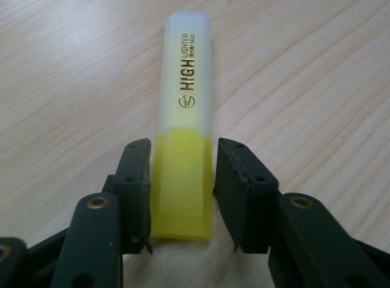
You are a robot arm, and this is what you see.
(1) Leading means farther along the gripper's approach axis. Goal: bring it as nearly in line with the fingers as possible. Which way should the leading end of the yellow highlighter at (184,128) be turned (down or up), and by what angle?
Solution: turn it down by 45 deg
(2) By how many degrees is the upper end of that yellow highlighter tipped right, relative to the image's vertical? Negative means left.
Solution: 1
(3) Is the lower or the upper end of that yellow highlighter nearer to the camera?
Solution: the lower end
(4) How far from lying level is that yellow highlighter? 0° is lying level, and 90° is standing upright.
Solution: 0 deg
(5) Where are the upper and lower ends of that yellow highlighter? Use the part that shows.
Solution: (187,12) and (182,240)
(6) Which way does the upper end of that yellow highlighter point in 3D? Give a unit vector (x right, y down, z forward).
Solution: [0.00, -0.89, 0.45]
